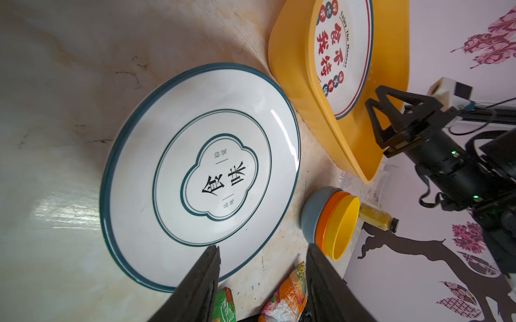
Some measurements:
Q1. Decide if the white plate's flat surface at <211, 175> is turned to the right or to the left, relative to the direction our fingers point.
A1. to the right

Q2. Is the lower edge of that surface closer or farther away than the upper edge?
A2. farther away

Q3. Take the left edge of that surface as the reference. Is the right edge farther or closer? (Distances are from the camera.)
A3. farther

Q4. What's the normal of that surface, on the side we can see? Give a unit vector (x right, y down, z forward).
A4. x=0.67, y=0.25, z=-0.70

